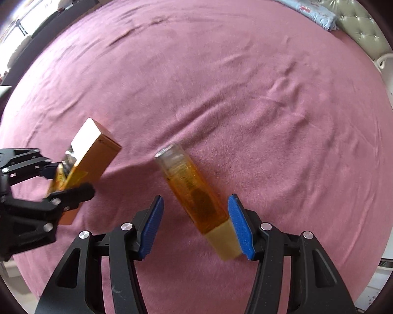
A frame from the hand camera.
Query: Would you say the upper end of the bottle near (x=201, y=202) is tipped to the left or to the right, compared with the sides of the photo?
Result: Left
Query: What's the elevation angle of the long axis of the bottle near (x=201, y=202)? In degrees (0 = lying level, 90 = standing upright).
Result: 0 degrees
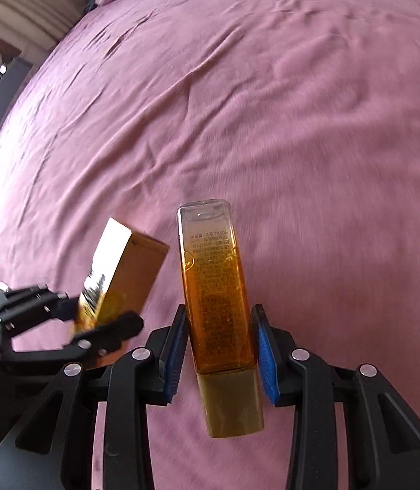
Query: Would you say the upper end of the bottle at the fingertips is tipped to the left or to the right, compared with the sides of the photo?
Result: Left
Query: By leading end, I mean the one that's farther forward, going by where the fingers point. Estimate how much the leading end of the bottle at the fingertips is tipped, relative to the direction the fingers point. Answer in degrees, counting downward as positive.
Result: -57
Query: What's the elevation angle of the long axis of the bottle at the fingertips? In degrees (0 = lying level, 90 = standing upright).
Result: 8 degrees
